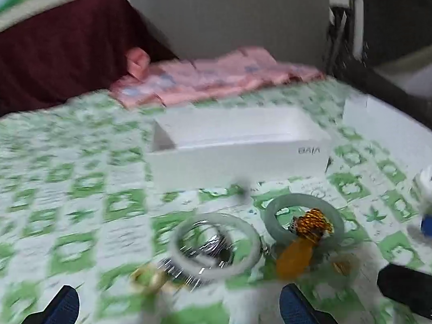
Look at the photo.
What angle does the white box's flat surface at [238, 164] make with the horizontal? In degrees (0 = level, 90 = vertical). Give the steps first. Normal (right, down, forward): [0.29, 0.49, -0.82]
Up: [-0.07, -0.82, -0.56]
Result: 88 degrees
